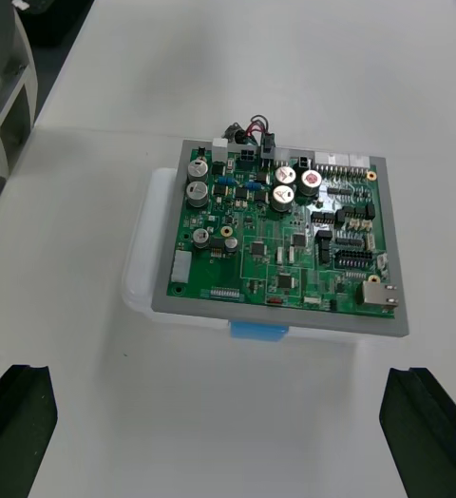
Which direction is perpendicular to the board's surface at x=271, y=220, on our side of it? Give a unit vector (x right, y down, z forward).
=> x=0.02, y=-0.36, z=-0.93
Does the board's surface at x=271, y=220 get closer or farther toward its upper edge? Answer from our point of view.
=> farther
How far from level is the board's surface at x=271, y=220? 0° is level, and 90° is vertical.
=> 2 degrees
